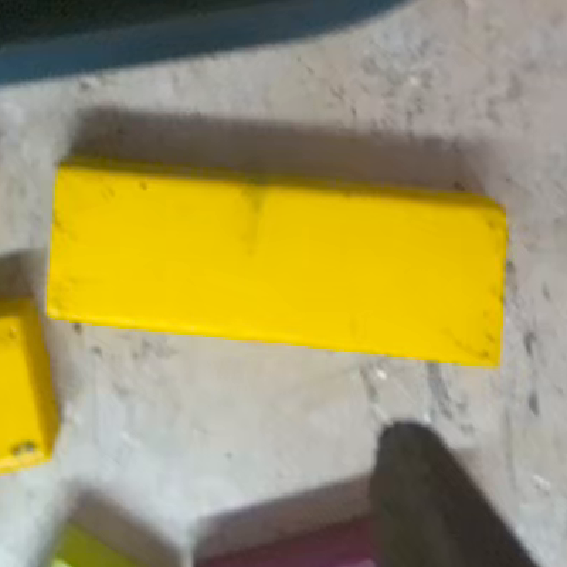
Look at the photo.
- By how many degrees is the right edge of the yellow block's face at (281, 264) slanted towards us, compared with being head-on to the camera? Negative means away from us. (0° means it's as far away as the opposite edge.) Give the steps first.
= Normal (right, down, forward): (0.07, 0.25, -0.97)
Result: -4
